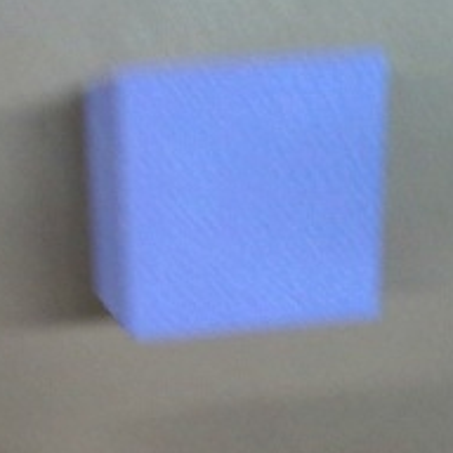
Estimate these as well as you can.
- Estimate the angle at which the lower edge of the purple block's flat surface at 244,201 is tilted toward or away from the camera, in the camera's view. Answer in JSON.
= {"direction": "away", "degrees": 7}
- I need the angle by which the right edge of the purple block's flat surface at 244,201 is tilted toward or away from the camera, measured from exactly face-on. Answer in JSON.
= {"direction": "away", "degrees": 17}
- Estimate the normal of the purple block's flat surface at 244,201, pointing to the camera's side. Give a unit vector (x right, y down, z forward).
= [0.27, 0.13, -0.95]
